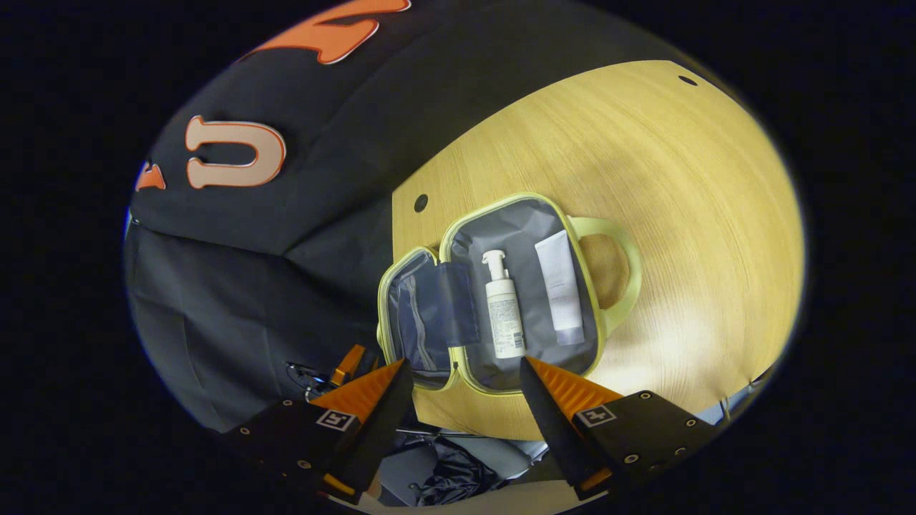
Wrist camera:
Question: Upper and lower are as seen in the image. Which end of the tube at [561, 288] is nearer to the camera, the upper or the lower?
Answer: lower

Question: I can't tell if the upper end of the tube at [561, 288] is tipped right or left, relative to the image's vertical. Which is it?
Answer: left

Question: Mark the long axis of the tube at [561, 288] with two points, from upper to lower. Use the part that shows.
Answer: [548, 233] and [570, 344]

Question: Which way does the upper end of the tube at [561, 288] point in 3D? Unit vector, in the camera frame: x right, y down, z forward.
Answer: (-0.07, -0.93, 0.37)

